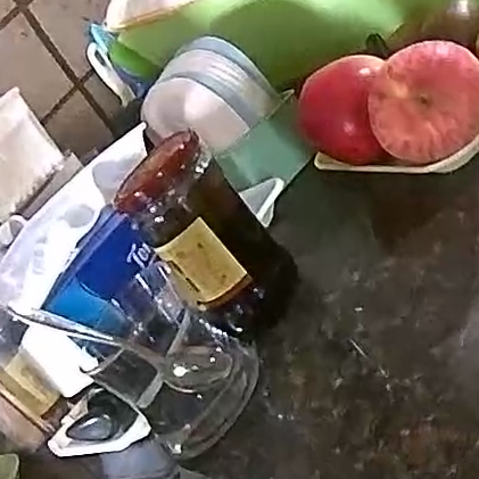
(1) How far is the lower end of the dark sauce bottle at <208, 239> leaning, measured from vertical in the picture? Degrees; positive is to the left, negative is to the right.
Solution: -36
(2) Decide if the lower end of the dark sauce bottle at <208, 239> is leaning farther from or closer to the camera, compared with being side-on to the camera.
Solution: Farther
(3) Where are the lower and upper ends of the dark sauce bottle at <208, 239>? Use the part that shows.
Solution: <273, 324> and <147, 152>
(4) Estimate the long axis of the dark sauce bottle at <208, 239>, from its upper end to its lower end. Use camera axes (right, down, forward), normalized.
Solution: (0.59, 0.75, 0.28)
